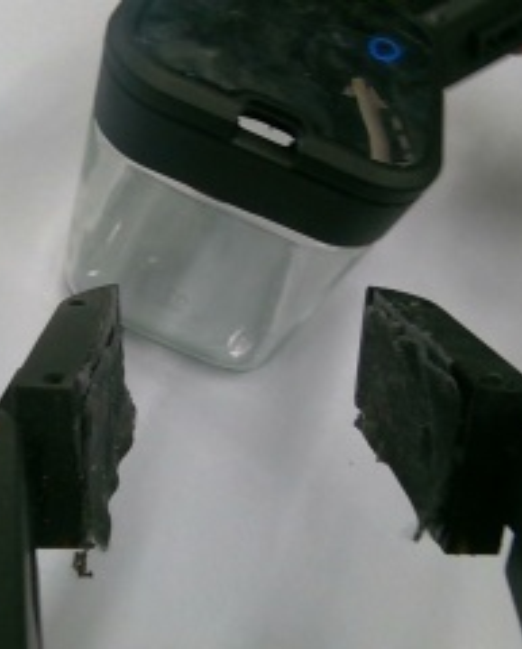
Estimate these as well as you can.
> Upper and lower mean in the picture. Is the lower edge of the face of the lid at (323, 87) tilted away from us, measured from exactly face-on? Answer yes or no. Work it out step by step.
Normal (right, down, forward): [0.34, -0.48, -0.81]
Result: No
